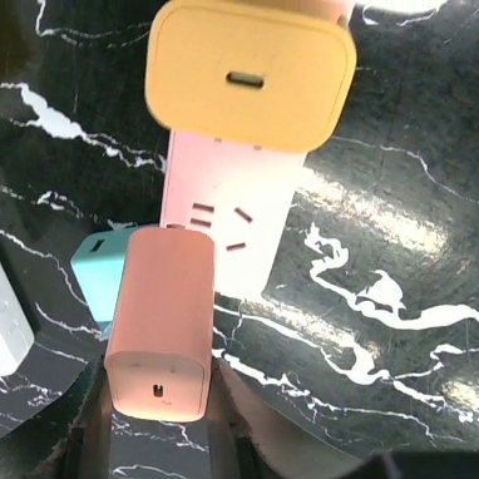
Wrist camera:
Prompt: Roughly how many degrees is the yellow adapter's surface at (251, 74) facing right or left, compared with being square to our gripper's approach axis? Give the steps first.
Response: Normal (right, down, forward): (-0.10, 0.55, -0.83)
Fingers: (-0.10, -0.67, 0.73)
Result: 13° left.

